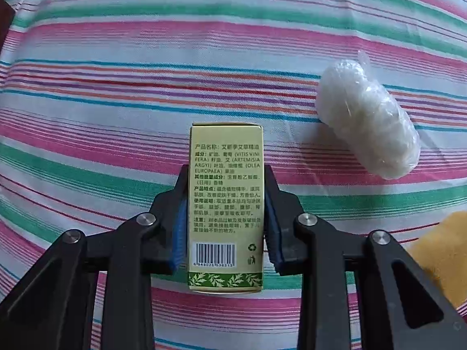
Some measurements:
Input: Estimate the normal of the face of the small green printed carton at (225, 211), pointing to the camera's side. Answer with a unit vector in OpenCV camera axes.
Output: [-0.03, -0.09, -1.00]
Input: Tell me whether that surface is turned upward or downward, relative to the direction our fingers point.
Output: up
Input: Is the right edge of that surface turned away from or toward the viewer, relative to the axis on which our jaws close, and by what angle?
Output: toward by 3°
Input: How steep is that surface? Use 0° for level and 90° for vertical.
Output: 2°
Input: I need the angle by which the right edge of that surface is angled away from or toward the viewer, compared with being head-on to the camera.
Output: toward by 3°
